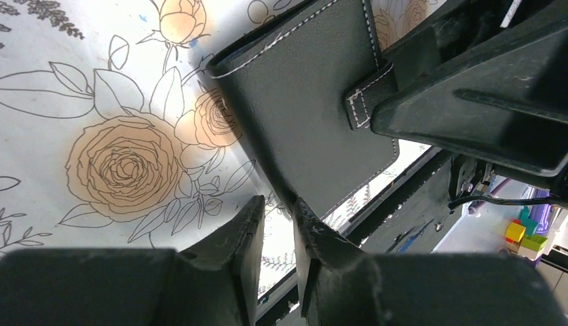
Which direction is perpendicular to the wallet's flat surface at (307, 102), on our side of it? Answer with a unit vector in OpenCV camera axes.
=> [0.53, 0.38, -0.76]
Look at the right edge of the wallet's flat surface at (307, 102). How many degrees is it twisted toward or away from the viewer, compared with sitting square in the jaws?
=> 32° away
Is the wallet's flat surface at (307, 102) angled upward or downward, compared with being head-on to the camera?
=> Down
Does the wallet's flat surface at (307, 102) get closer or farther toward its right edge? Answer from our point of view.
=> Farther
